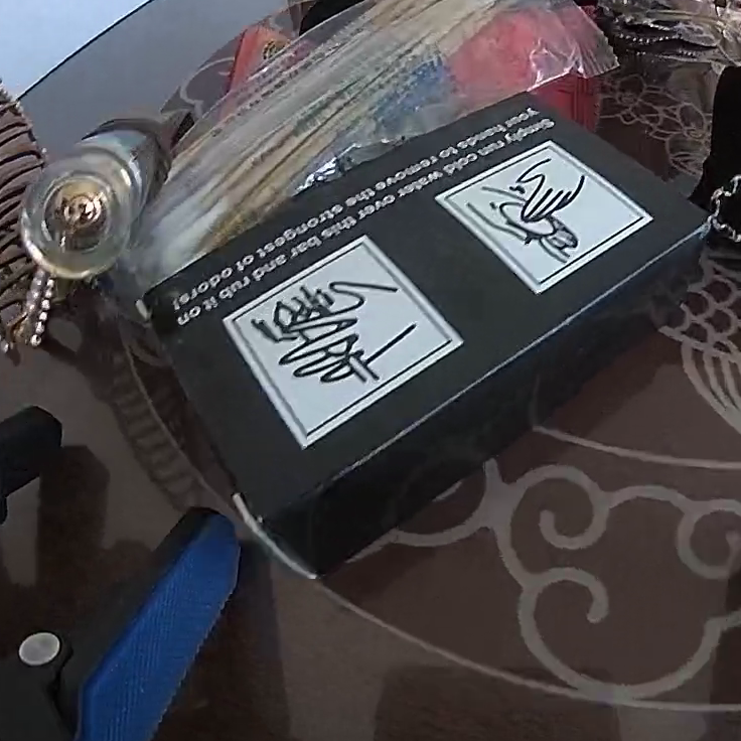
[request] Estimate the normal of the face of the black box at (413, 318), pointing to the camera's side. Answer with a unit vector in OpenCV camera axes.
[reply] (-0.16, -0.53, -0.83)
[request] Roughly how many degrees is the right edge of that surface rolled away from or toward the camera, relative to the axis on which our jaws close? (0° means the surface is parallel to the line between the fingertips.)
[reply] 0 degrees
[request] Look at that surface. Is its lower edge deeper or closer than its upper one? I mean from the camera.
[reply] closer
